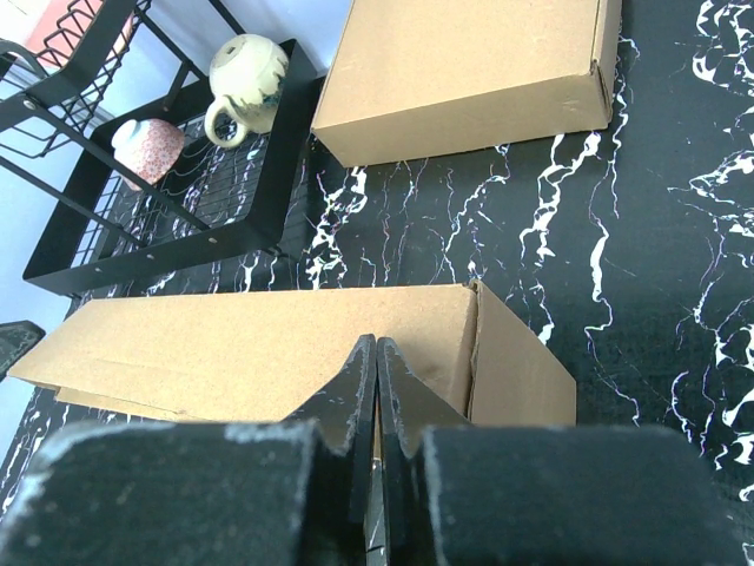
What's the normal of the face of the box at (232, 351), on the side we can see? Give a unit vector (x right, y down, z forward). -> (-0.43, -0.64, -0.64)
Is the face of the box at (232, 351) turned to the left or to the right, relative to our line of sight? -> left
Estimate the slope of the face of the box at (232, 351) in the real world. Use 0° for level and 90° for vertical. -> 17 degrees
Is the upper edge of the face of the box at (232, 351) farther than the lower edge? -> yep
